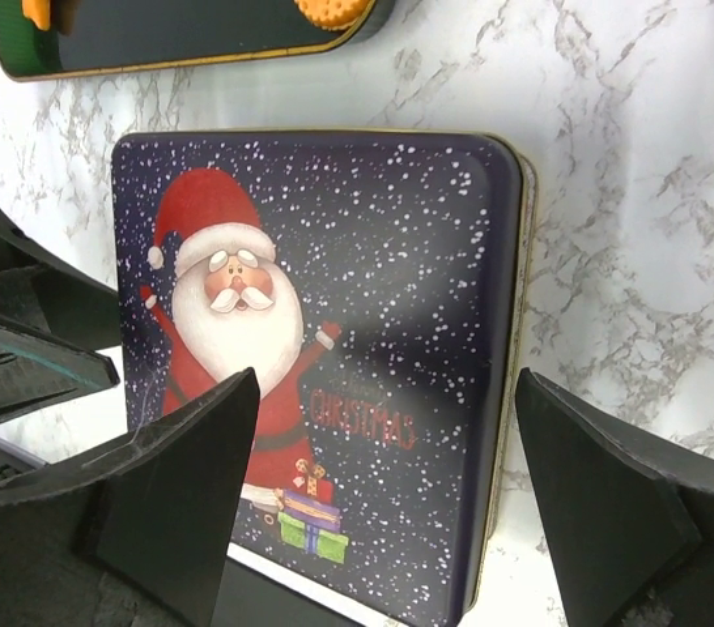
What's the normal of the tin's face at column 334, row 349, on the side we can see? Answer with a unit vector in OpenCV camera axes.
(-0.51, 0.17, -0.84)
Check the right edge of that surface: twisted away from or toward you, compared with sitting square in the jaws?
Toward me.
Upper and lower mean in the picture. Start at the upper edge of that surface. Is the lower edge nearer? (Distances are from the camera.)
No.
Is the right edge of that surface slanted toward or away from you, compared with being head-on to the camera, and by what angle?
34° toward me.
